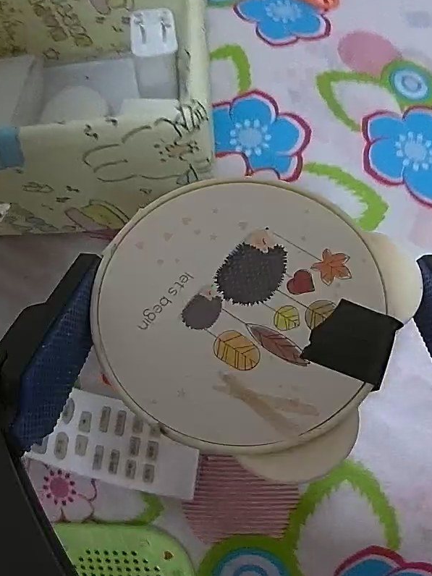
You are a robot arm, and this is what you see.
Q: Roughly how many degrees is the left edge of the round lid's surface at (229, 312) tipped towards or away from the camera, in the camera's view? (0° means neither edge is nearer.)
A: Away from the camera by 4°.
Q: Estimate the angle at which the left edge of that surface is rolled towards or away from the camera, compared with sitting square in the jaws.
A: 0°.
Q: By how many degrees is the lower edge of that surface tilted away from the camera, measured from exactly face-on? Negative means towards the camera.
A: -19
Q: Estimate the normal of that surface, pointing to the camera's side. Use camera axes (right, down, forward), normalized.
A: [-0.08, -0.38, -0.92]
